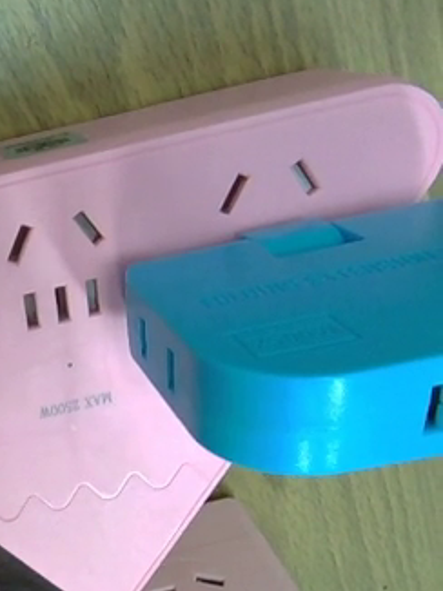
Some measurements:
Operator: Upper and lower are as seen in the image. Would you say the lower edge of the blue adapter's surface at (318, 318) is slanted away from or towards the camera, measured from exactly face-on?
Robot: towards
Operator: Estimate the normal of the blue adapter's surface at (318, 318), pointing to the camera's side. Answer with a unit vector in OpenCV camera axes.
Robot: [0.01, -0.90, -0.44]
